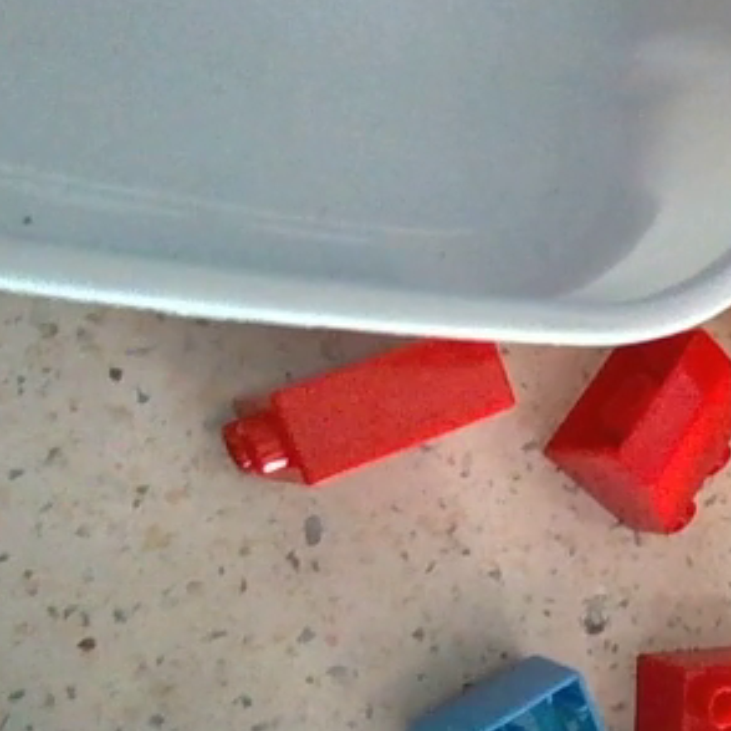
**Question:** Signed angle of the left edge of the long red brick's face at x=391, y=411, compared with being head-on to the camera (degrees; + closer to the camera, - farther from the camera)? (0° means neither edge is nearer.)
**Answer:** 18

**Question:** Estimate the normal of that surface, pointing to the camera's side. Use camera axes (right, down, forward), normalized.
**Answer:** x=0.29, y=-0.03, z=-0.96

